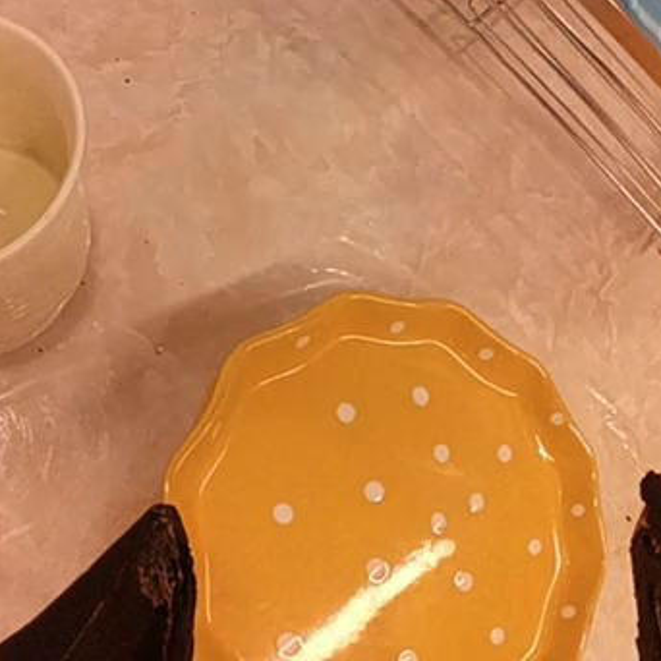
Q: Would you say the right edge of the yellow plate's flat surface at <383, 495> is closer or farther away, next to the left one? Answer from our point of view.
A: Farther away
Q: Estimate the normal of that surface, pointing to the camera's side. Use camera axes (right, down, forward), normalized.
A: [0.46, -0.25, -0.86]
